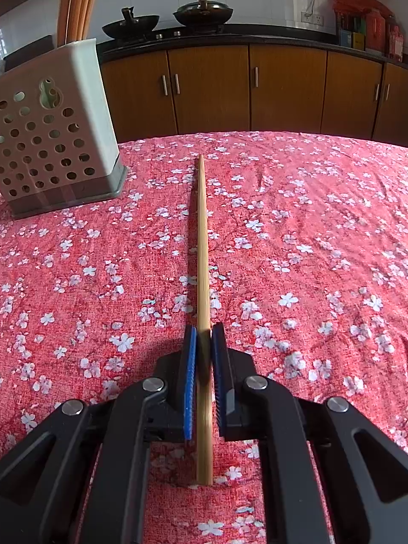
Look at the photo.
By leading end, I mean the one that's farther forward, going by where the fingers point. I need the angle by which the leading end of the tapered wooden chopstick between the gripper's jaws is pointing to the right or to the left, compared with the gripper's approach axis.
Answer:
To the left by 1°
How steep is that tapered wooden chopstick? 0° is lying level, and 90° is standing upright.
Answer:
1°
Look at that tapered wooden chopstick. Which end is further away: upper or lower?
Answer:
The upper end
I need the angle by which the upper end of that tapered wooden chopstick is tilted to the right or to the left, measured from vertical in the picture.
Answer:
To the left by 1°
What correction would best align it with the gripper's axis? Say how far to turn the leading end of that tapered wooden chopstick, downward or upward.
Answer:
Turn it downward by 36°
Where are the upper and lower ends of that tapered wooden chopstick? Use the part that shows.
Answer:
[202, 154] and [205, 485]
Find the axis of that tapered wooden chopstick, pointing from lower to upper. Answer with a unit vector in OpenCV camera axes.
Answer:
x=-0.01, y=-0.78, z=0.62
